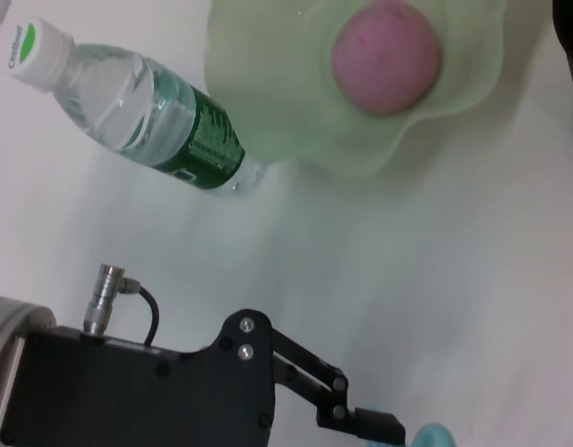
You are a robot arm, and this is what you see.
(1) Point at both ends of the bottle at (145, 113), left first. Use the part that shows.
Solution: (13, 32) and (258, 182)
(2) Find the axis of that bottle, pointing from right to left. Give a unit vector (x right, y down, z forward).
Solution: (-0.62, -0.35, -0.70)
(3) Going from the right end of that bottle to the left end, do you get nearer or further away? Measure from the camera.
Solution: nearer
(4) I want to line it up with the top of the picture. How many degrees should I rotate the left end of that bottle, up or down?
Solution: turn it down by 31°
